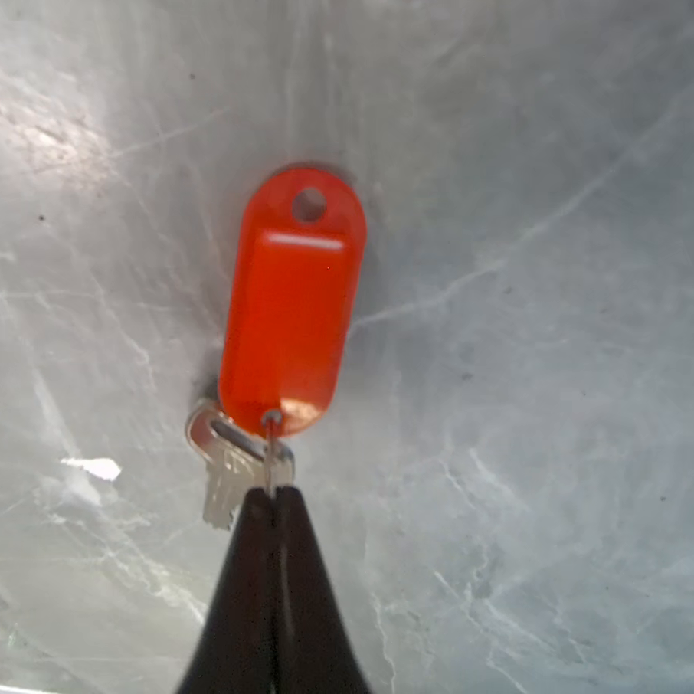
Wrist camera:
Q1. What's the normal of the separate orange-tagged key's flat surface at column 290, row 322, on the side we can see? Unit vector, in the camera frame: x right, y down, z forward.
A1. x=0.24, y=0.50, z=-0.83

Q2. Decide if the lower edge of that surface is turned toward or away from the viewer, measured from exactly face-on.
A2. Away.

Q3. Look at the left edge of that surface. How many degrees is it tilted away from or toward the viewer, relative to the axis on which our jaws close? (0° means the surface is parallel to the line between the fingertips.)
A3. Toward by 6°.

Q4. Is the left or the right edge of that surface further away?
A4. Right.

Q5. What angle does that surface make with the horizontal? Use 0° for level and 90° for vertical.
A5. 14°.

